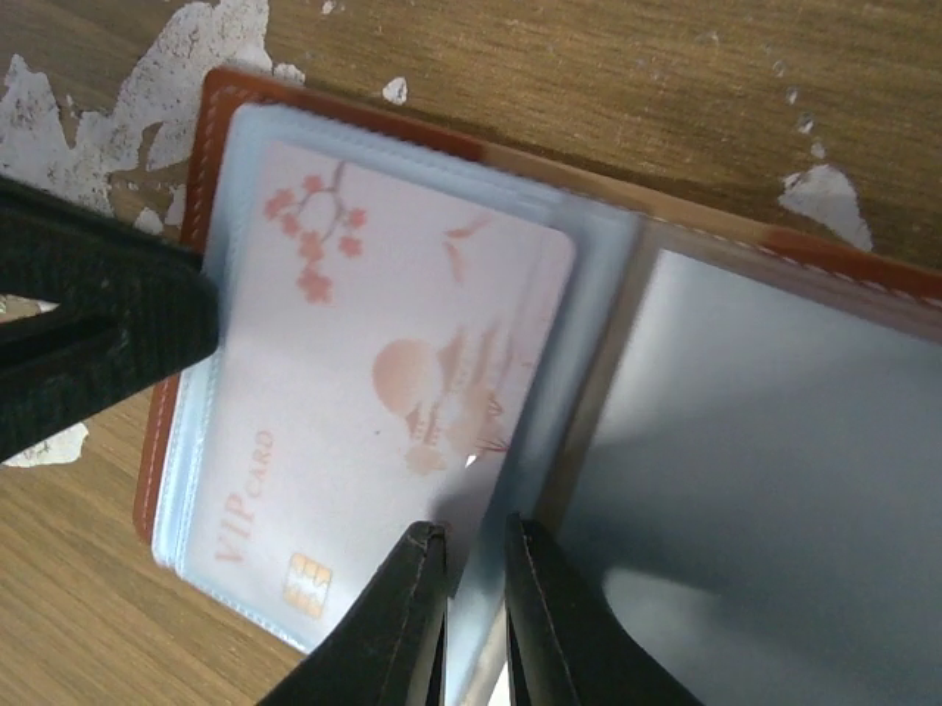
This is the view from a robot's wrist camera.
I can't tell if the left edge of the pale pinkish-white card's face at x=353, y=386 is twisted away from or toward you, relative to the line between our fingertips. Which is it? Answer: Away from me
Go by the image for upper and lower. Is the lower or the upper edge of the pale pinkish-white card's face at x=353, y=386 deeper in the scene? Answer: The lower edge
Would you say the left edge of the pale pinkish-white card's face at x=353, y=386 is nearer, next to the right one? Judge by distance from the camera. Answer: Nope
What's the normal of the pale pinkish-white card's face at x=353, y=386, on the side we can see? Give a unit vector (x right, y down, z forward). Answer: [-0.35, 0.14, -0.93]
